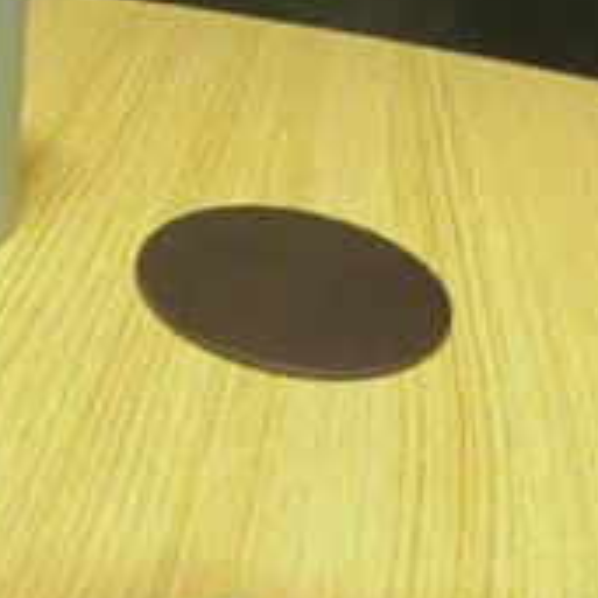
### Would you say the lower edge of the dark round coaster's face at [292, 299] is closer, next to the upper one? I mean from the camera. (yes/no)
yes

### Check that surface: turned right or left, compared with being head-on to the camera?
right

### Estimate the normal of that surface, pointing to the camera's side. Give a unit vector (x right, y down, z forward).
x=0.17, y=-0.83, z=-0.53

